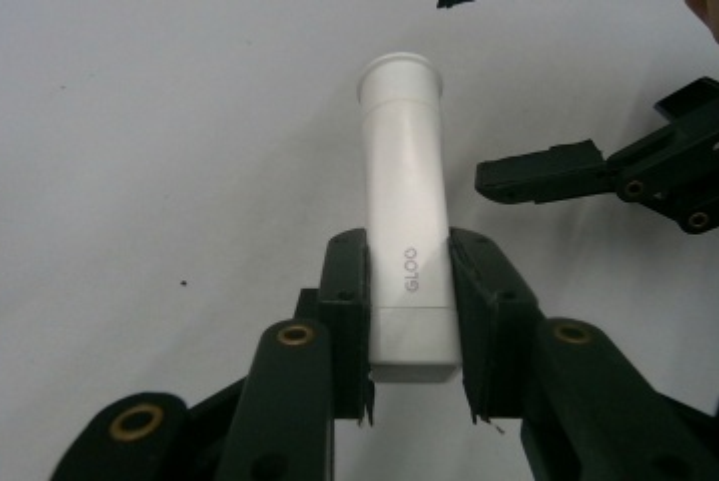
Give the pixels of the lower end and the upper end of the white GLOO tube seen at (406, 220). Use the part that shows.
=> (415, 382) and (397, 54)
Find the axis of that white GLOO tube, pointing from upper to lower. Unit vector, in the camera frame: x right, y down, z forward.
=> (0.01, 0.94, -0.34)
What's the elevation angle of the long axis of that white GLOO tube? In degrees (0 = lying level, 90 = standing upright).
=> 11°
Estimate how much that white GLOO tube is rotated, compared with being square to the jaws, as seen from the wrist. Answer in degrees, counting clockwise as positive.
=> -1
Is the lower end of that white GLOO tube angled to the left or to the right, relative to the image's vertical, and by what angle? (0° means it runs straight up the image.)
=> right by 3°
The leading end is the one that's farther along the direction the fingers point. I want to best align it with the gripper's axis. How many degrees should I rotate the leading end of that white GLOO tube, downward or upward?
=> turn it down by 53°
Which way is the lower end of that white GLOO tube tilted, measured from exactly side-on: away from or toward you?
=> toward
